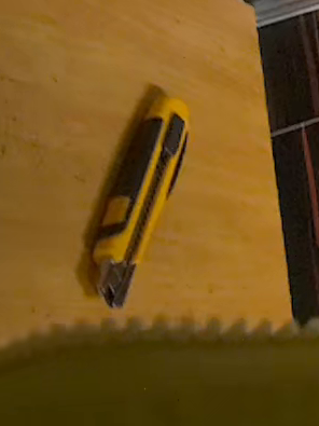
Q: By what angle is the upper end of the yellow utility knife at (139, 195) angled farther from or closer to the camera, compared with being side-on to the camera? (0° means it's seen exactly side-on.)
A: 38 deg farther.
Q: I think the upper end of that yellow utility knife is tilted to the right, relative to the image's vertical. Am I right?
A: Yep.
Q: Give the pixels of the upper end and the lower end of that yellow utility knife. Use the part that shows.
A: (177, 94) and (98, 306)
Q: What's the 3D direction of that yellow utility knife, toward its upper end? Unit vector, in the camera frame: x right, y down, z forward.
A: (0.20, -0.78, 0.60)
